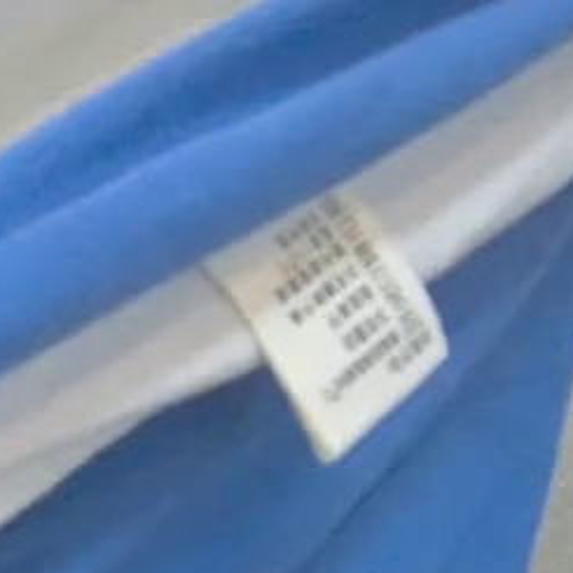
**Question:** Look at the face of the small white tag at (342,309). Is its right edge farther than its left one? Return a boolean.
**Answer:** true

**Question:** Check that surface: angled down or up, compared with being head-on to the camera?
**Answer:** up

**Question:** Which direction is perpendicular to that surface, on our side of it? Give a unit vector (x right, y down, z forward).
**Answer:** (0.70, -0.17, -0.69)

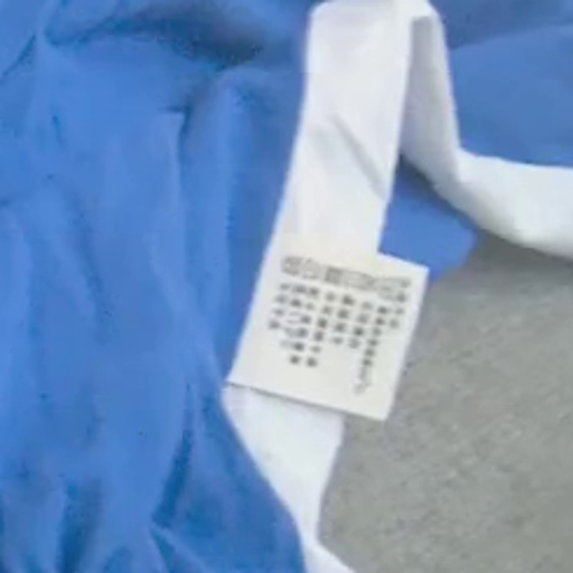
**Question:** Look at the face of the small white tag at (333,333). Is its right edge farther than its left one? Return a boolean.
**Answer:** true

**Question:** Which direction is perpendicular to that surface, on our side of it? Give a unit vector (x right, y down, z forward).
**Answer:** (0.55, -0.11, -0.83)

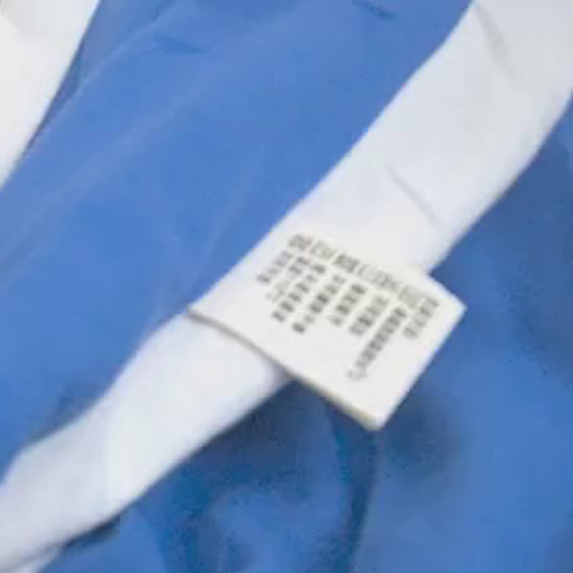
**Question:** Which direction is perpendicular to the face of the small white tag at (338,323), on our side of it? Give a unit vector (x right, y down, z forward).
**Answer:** (0.35, -0.68, -0.65)

